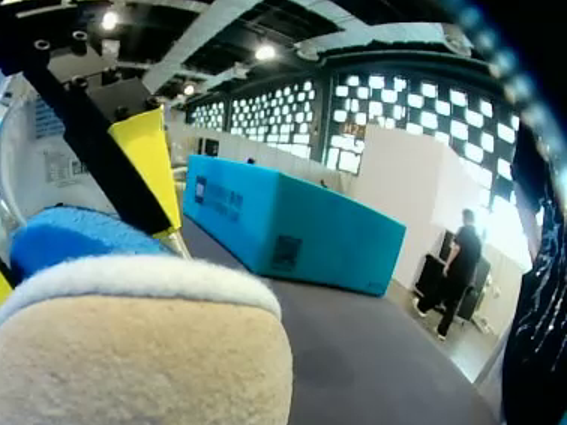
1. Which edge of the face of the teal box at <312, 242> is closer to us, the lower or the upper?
The upper edge
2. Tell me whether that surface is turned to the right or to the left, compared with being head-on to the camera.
To the right
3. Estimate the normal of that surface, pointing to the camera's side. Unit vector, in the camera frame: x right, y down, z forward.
(0.53, 0.24, -0.81)
